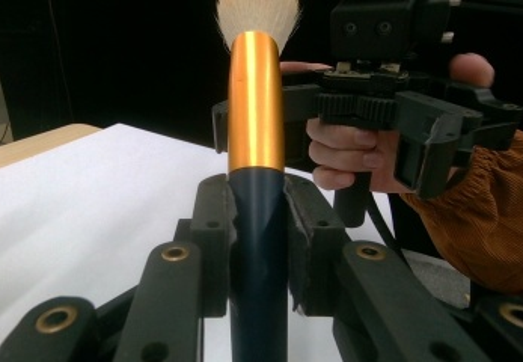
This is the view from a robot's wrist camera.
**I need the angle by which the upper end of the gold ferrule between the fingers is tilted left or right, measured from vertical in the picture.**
Left by 3°

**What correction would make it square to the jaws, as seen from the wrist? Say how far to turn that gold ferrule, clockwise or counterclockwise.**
Turn it clockwise by 2°

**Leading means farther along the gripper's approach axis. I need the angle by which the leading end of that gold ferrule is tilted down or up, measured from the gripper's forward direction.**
Up by 61°

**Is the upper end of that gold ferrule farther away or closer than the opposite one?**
Farther away

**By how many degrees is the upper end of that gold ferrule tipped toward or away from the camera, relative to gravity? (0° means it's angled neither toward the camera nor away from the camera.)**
Away by 38°

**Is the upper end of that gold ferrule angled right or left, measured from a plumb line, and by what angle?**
Left by 16°

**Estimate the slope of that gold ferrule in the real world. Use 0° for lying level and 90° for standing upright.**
50°

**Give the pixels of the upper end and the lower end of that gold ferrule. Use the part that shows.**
(252, 31) and (260, 171)

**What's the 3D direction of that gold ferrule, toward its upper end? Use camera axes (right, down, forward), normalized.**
(-0.06, -0.98, 0.20)

